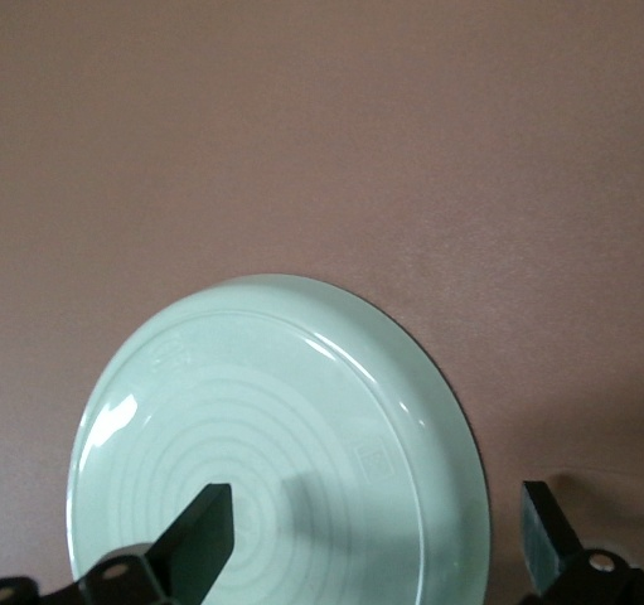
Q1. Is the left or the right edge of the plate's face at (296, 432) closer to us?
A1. Right

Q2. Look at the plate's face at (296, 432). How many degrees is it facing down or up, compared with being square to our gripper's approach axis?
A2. 8° up

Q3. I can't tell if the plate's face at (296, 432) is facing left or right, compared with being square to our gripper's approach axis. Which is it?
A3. Left

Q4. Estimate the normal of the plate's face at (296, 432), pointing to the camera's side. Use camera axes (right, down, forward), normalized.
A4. (-0.48, -0.05, -0.88)

